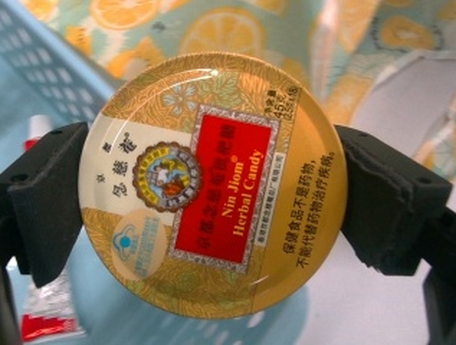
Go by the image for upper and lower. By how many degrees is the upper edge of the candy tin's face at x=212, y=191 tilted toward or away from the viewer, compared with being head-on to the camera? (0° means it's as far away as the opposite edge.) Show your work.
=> Normal (right, down, forward): [0.10, 0.02, -1.00]
Result: 5 degrees toward
